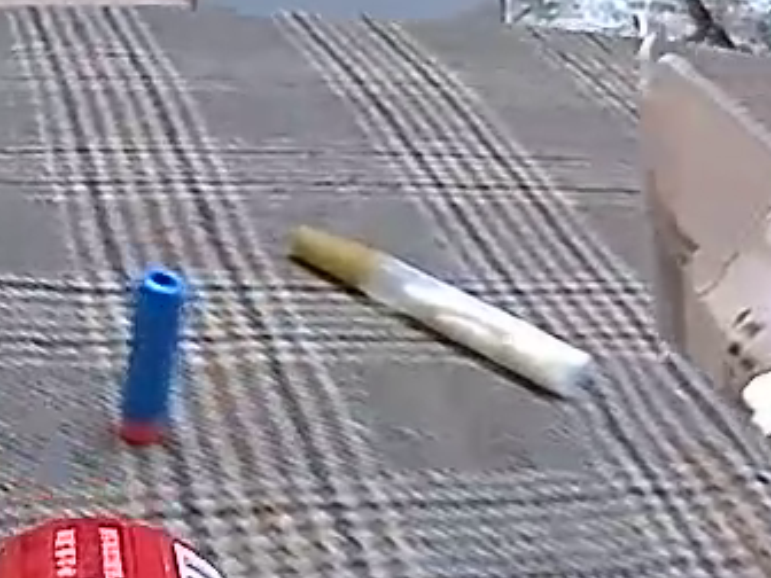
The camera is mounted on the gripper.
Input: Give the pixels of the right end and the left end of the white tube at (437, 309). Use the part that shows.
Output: (587, 386) and (285, 235)
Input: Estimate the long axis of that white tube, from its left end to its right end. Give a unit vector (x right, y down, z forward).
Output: [0.78, 0.38, -0.49]
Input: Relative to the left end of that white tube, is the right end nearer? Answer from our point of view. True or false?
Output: True
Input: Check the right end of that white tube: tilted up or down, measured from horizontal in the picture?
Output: Down
